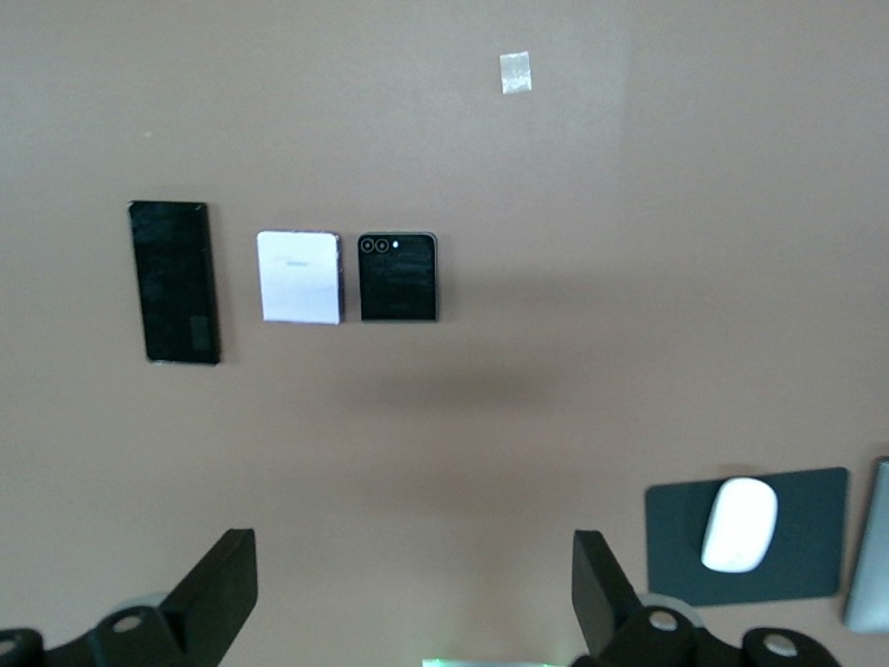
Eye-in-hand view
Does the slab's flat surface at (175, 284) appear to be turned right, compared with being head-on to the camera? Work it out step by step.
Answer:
Normal (right, down, forward): x=-0.07, y=0.30, z=-0.95
Result: no
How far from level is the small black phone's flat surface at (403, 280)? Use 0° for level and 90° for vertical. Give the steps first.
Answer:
Normal (right, down, forward): x=-0.07, y=0.29, z=-0.95
Up: x=-0.06, y=0.29, z=-0.96
Result: 1 degree
